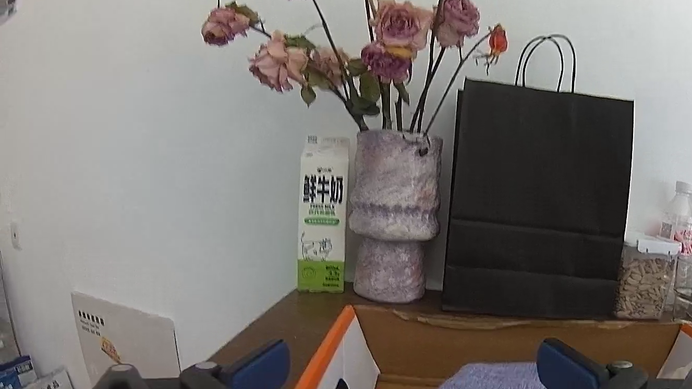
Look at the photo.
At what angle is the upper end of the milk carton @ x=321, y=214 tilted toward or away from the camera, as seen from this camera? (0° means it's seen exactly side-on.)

Toward the camera by 6 degrees.

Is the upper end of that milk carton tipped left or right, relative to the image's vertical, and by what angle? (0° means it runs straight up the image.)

Right by 2 degrees.

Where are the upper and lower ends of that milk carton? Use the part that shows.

x=325, y=136 and x=320, y=292

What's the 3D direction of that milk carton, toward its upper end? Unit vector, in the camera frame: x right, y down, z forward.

x=0.04, y=-1.00, z=-0.04

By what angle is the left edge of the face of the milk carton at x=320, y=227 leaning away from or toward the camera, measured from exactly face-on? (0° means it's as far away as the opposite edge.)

Away from the camera by 5 degrees.

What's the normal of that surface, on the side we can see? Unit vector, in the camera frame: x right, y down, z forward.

x=-0.02, y=0.05, z=-1.00

